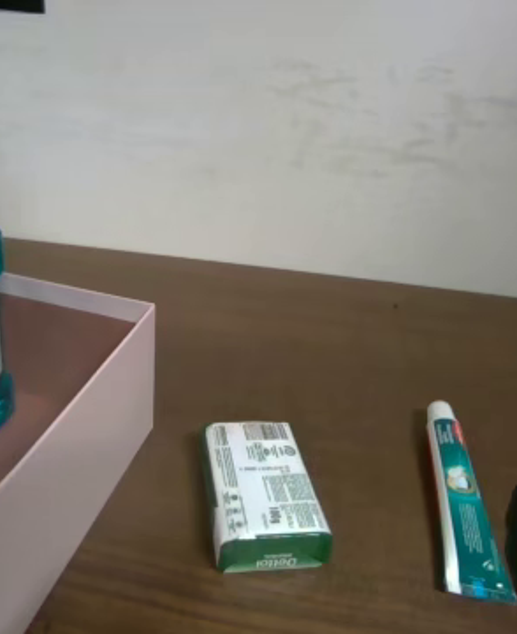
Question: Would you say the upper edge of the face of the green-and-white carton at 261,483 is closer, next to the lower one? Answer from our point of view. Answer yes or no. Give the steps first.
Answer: Normal (right, down, forward): (0.07, -0.87, -0.48)
Result: no

